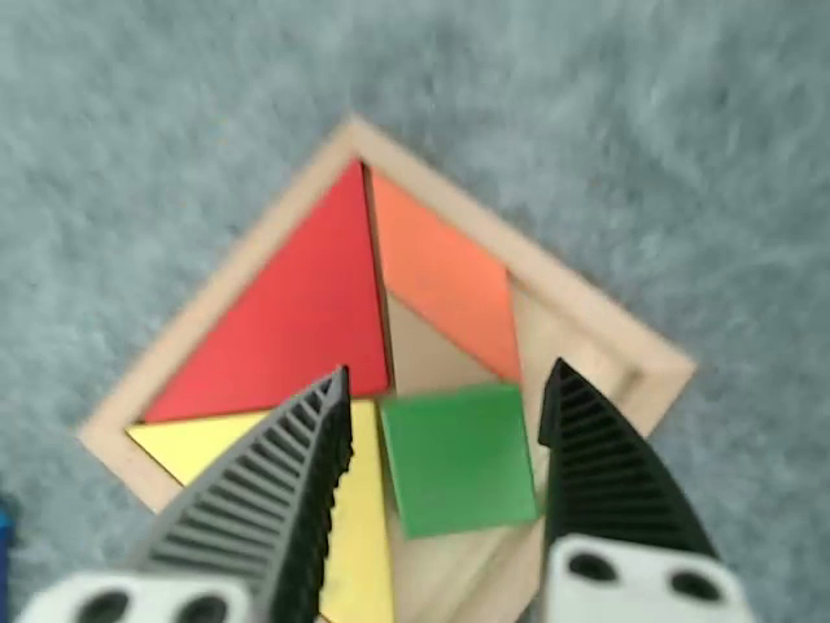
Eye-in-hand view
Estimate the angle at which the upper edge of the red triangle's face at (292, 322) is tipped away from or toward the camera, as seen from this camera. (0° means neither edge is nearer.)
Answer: away from the camera by 10 degrees
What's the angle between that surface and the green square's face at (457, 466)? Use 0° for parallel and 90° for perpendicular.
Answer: 4 degrees
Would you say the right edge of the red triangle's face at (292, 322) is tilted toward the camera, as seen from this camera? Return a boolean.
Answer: true
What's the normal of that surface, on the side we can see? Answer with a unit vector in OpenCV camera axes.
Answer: x=-0.07, y=-0.19, z=-0.98
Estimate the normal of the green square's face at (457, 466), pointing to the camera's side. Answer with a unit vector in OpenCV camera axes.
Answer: x=-0.07, y=-0.12, z=-0.99
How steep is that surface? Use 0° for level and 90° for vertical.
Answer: 4 degrees
